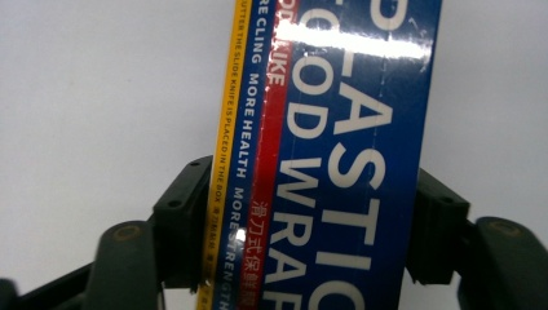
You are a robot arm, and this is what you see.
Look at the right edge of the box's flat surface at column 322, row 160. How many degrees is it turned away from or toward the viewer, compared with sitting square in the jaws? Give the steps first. Normal (right, down, forward): (-0.06, 0.03, -1.00)
Line between the fingertips: (1.00, 0.01, 0.01)
Result: 4 degrees toward the viewer
